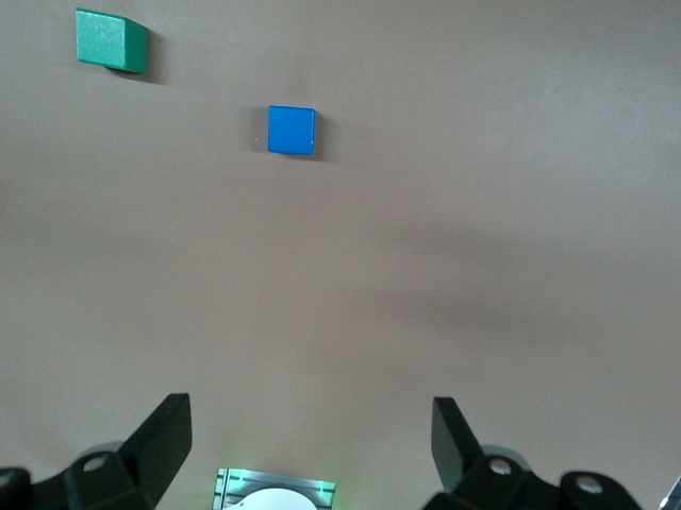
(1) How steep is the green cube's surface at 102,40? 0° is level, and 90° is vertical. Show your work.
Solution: Normal (right, down, forward): (0.04, 0.31, -0.95)
Up: (0.03, 0.32, -0.95)
Result: 1 degree
